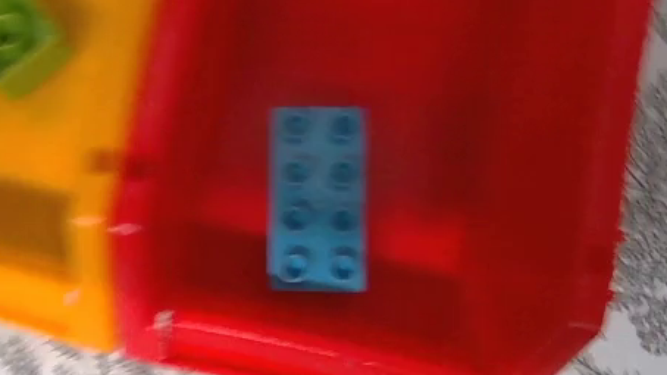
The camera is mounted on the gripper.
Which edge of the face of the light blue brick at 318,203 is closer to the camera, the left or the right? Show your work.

Normal (right, down, forward): (0.17, -0.15, -0.97)
Result: Left

